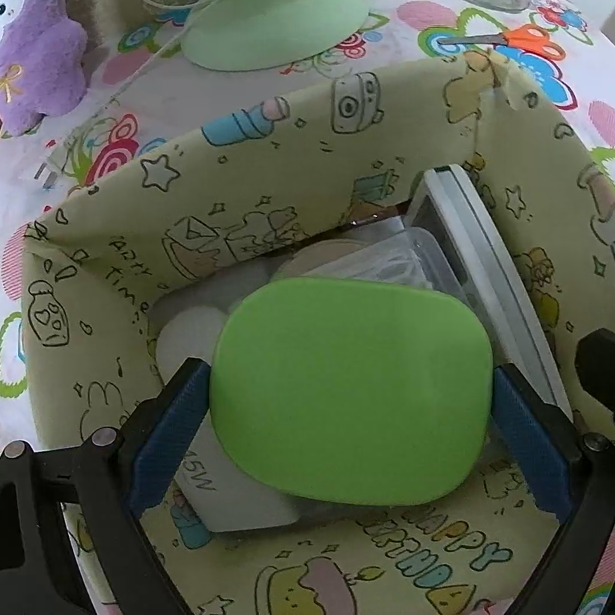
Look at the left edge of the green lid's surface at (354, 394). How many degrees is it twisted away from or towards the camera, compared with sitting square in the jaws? 2° away
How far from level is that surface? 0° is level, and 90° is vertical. 3°
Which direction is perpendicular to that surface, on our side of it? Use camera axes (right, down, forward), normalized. [-0.14, -0.16, -0.98]
